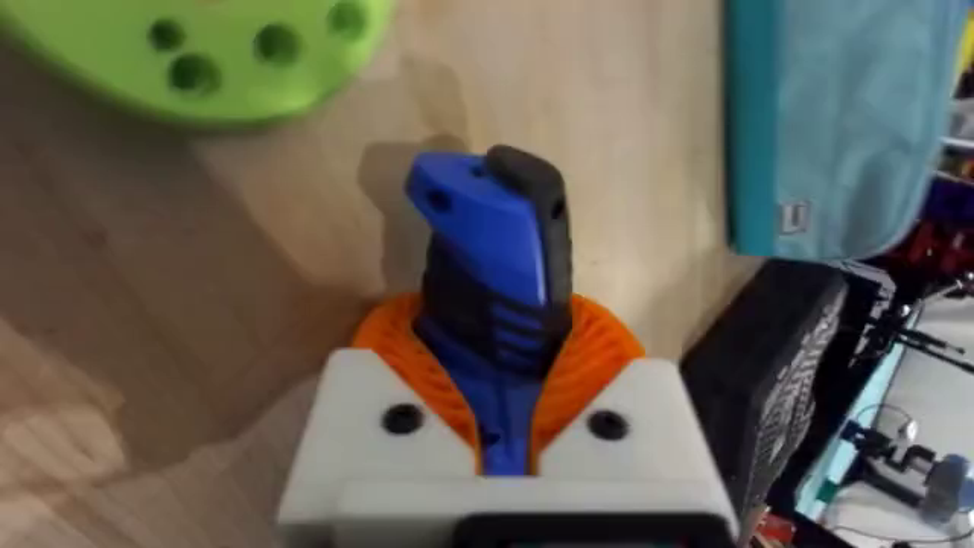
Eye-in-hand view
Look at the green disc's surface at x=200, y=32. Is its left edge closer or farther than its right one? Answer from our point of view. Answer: Closer.
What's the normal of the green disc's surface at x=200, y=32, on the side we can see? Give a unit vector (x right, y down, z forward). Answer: [0.70, 0.30, -0.64]
